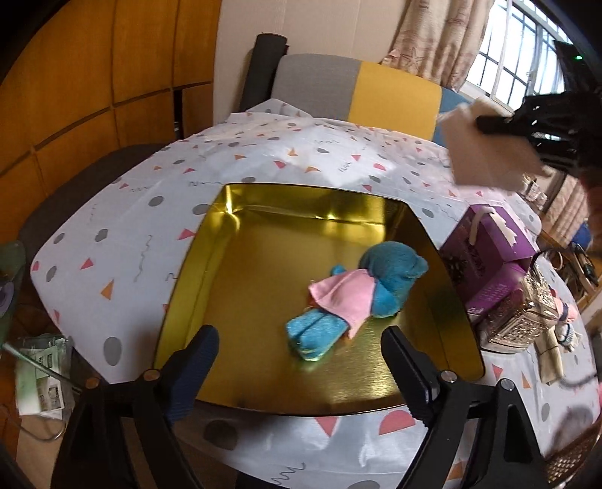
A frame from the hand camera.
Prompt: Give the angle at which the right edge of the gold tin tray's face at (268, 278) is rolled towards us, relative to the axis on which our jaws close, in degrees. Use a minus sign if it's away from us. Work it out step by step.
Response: Normal (right, down, forward): x=0.10, y=-0.74, z=-0.67
Line between the fingertips: x=1.00, y=0.01, z=0.02
Result: -5

